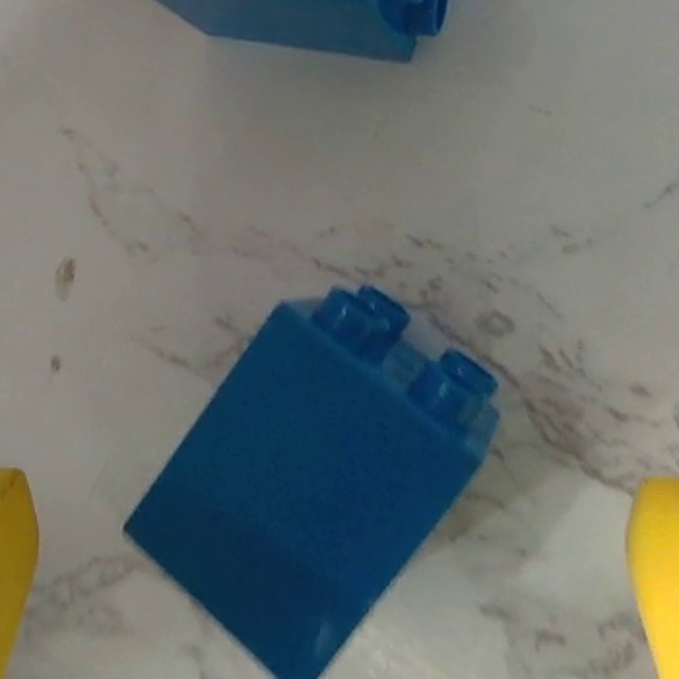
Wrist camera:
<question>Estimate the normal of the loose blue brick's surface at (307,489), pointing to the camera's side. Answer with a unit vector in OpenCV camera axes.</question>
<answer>x=-0.27, y=0.10, z=-0.96</answer>
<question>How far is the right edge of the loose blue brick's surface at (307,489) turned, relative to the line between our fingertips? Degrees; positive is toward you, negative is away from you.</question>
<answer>16</answer>
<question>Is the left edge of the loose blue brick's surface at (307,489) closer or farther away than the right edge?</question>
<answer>Farther away.</answer>
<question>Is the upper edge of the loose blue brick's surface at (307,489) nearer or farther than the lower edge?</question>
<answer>Nearer.</answer>
